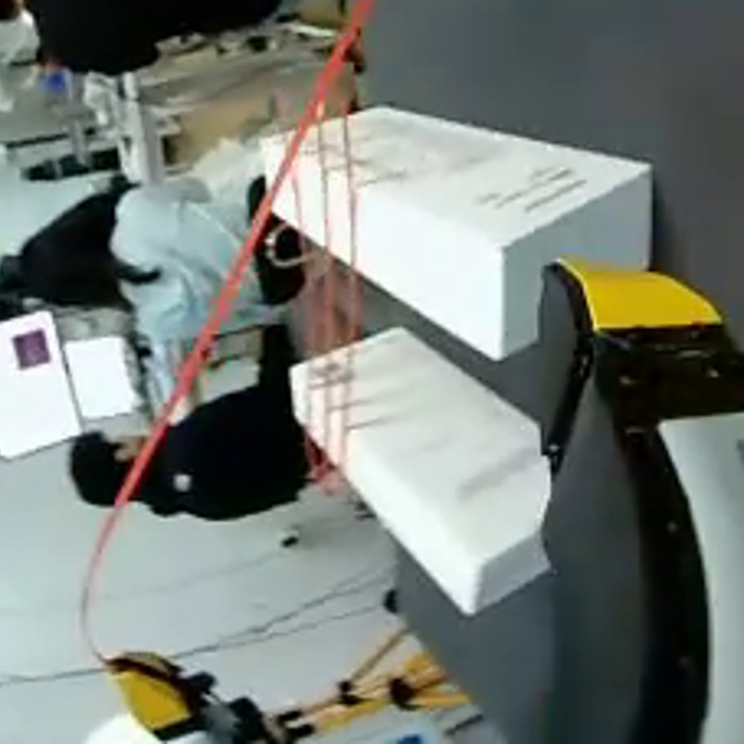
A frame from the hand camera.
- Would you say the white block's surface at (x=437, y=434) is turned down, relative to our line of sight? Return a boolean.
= False
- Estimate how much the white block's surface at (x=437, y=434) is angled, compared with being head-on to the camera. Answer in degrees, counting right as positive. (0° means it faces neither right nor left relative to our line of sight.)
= -1
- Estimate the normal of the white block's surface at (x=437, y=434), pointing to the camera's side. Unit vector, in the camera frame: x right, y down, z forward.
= (-0.06, -0.81, -0.58)
